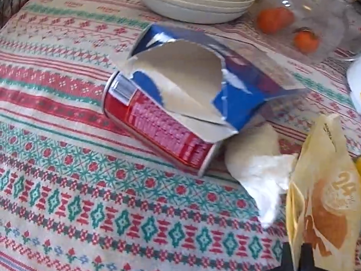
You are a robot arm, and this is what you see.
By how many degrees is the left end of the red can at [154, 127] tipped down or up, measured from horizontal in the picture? 38° up.
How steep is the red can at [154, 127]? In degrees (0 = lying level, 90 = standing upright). 4°.
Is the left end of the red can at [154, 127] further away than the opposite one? Yes.
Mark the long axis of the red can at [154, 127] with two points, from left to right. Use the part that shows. [103, 86] and [207, 167]
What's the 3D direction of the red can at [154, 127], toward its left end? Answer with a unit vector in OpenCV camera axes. x=-0.79, y=-0.58, z=0.21
